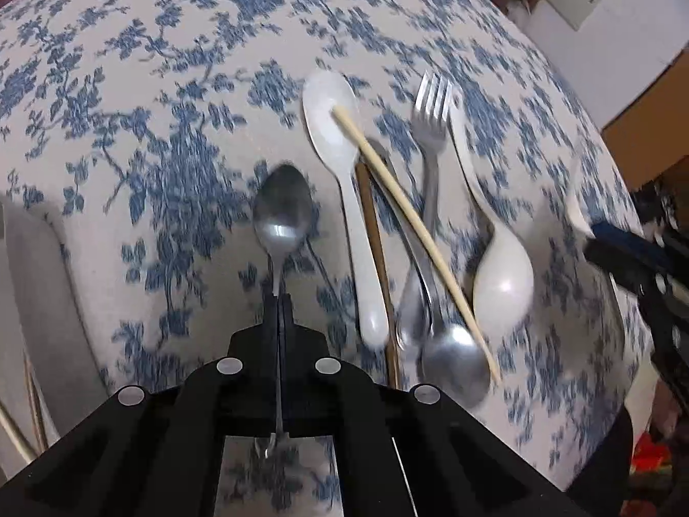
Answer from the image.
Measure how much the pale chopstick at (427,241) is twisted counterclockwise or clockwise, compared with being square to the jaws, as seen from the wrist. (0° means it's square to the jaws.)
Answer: 34° CCW
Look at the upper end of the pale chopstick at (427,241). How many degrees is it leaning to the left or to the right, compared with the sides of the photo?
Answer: 31° left
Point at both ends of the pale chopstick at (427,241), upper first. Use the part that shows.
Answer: (334,106) and (499,385)
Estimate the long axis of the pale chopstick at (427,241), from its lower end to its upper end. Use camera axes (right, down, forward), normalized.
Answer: [-0.53, -0.85, -0.02]
